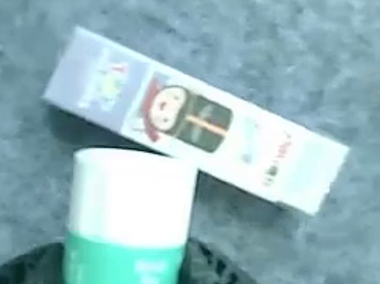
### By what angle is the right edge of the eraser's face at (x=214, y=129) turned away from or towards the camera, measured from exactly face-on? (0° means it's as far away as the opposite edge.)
Away from the camera by 4°

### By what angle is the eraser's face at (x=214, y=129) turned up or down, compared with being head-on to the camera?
Down by 5°

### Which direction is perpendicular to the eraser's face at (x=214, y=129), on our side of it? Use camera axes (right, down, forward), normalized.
[0.03, 0.11, -0.99]

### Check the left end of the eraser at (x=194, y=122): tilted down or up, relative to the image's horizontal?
Up

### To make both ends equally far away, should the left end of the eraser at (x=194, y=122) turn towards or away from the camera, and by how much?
Turn it away from the camera by 4°

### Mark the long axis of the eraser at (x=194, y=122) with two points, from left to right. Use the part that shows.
(x=61, y=55) and (x=330, y=190)

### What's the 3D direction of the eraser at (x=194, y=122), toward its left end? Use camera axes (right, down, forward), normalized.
[-0.89, -0.45, -0.08]

